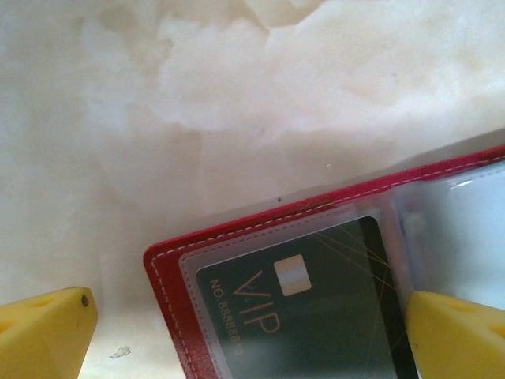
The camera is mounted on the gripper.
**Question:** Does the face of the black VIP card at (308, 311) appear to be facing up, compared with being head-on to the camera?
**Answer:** No

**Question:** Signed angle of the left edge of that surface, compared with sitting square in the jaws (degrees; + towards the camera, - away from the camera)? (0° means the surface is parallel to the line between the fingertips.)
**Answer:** 2

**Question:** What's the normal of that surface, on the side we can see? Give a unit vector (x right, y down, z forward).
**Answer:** [0.04, 0.12, -0.99]

